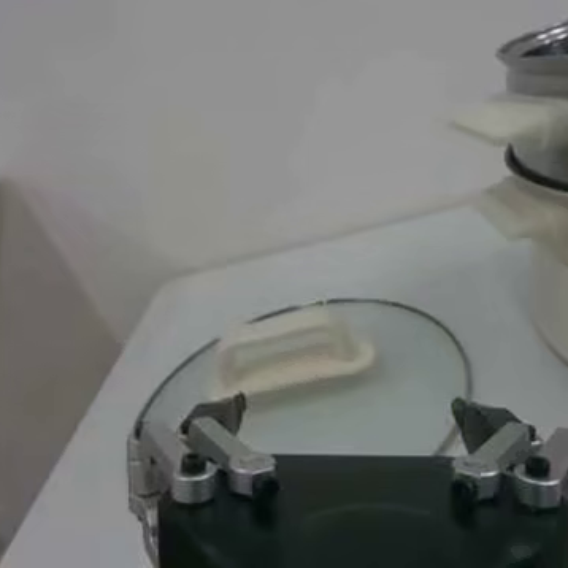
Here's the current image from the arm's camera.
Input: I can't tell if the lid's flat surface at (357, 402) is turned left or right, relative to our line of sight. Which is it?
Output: Left
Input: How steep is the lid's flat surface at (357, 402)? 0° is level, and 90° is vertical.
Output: 1°
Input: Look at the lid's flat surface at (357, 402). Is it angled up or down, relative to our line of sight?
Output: Up
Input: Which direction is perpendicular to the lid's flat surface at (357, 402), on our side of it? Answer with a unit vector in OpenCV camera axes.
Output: x=-0.28, y=-0.85, z=-0.44
